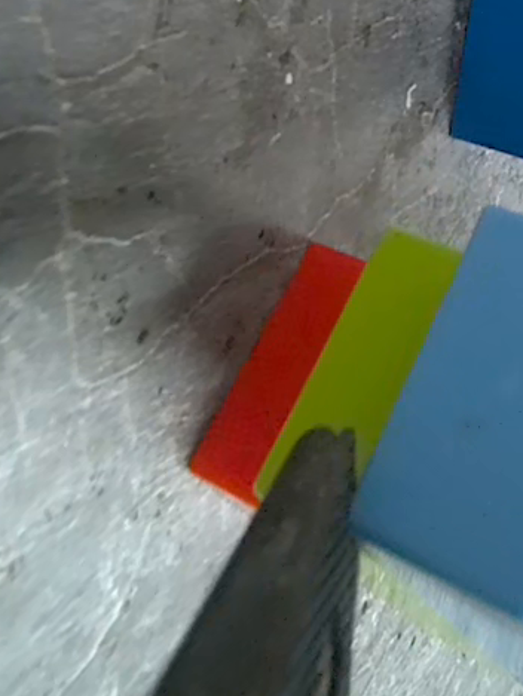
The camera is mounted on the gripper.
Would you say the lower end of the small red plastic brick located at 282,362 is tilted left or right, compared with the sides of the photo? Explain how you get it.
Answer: Ends: lower 214,486; upper 342,248
Result: Left
